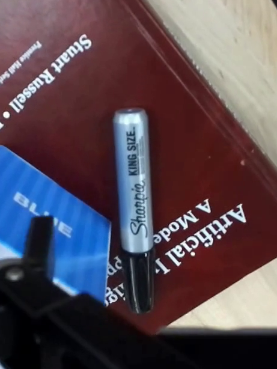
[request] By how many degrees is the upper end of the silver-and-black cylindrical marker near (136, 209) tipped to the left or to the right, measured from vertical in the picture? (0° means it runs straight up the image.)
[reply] 3 degrees left
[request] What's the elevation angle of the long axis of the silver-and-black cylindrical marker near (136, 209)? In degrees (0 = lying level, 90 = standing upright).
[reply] 1 degree
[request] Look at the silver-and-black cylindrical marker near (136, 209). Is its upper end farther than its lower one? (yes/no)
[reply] no
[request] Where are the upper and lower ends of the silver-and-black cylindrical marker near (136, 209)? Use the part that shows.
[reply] (131, 108) and (140, 313)
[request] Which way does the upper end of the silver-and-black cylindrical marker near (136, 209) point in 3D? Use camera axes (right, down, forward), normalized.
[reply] x=-0.04, y=-0.93, z=-0.37
